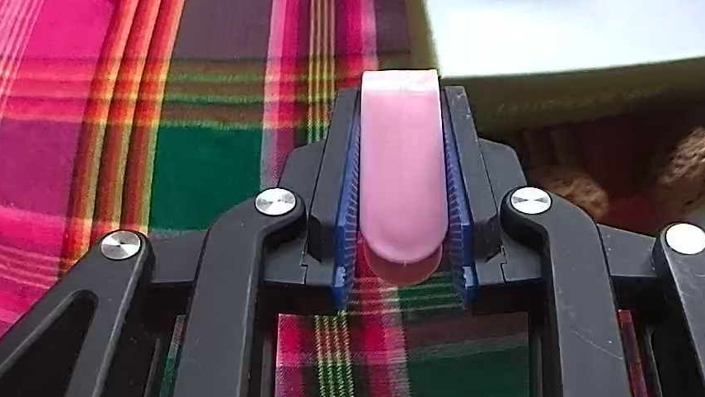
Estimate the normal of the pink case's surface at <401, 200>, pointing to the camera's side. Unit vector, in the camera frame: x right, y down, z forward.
(-0.21, -0.15, -0.97)
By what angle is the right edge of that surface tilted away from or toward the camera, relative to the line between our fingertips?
8° toward.
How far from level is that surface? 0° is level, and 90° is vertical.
14°.
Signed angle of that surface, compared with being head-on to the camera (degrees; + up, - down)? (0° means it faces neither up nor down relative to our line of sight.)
8
